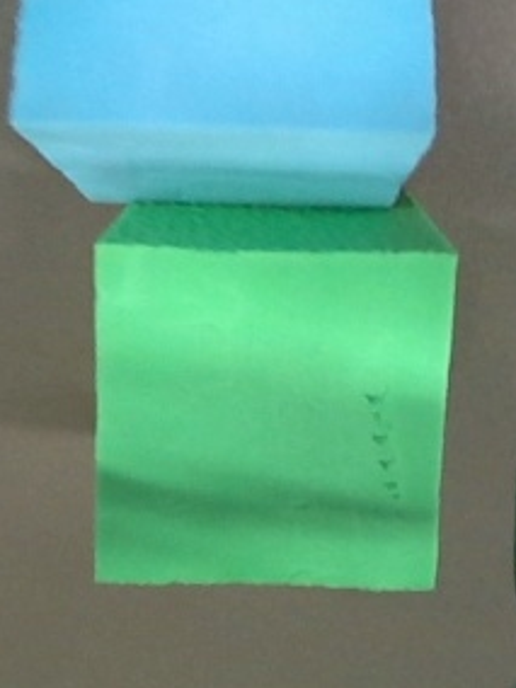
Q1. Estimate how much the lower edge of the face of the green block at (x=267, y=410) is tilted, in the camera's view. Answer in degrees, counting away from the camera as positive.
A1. 22

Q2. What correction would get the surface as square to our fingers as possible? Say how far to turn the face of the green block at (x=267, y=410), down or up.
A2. Turn it 2 degrees up.

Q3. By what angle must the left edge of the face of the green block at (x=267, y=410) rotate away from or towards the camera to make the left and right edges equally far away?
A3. Turn it 1 degree towards the camera.

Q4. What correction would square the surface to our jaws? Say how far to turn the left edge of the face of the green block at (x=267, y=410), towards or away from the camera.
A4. Turn it 1 degree away from the camera.

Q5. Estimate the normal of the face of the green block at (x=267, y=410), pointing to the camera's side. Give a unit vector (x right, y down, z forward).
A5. [-0.03, 0.31, -0.95]

